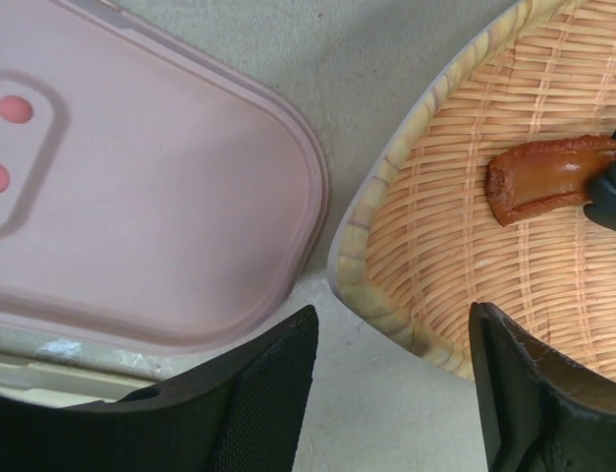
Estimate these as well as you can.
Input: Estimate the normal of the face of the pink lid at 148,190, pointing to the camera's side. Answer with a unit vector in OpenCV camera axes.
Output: (0.21, 0.24, -0.95)
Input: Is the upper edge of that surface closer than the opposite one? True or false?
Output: true
